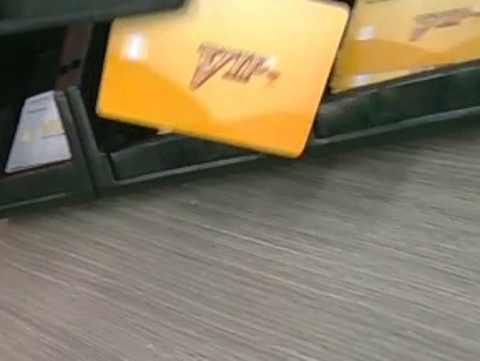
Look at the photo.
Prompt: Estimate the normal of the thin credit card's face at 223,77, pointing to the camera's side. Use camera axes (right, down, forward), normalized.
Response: [0.16, 0.07, -0.98]

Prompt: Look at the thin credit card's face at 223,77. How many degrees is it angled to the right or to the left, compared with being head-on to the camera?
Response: 8 degrees right

